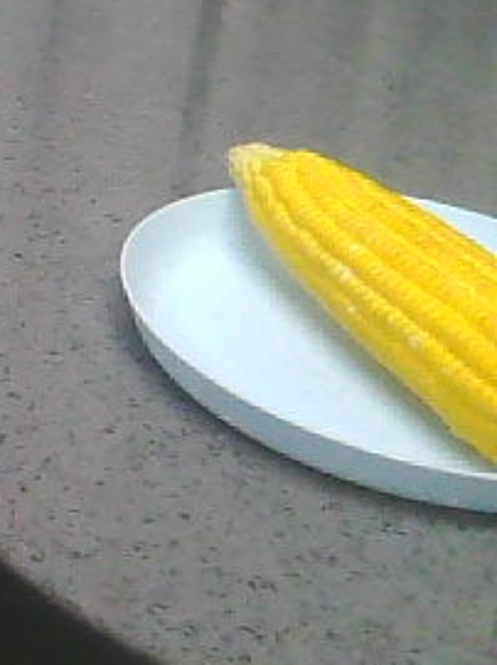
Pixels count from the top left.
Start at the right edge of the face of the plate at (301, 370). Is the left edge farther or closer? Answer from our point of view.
closer
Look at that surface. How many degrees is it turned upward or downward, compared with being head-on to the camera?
58° up
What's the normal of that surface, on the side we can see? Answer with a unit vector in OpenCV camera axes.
(0.20, -0.84, -0.51)
